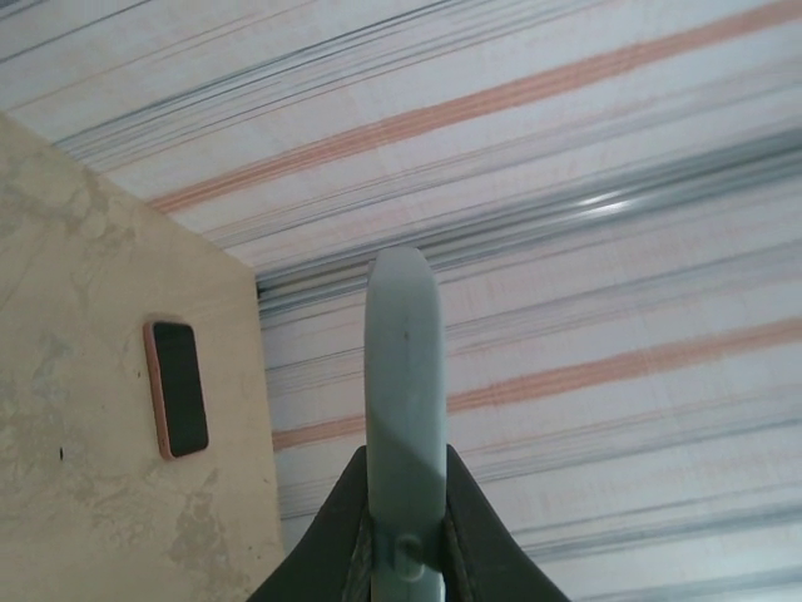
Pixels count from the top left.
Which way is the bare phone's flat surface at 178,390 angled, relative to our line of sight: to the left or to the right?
right

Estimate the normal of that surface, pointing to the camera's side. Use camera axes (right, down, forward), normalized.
[0.95, -0.23, -0.18]

